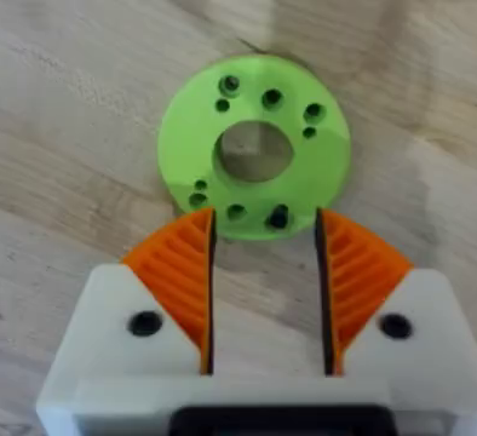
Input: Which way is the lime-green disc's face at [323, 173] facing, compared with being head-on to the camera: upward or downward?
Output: down
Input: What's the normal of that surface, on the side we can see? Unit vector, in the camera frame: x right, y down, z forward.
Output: (-0.07, 0.46, -0.89)
